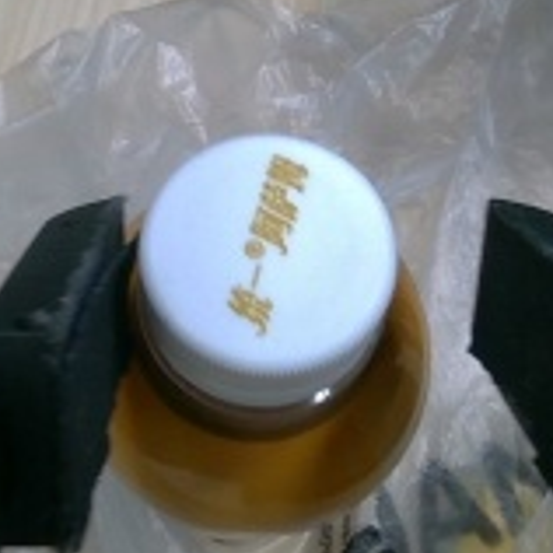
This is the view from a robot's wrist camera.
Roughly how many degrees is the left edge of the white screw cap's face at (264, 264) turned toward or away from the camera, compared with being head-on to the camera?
2 degrees toward.
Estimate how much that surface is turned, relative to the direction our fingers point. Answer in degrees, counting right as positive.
0
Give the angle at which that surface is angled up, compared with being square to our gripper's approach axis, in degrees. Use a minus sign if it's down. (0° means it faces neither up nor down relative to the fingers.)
40
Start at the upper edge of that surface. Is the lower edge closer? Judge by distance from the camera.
Yes.
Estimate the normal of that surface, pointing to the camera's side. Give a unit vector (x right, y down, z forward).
[0.04, -0.29, -0.95]
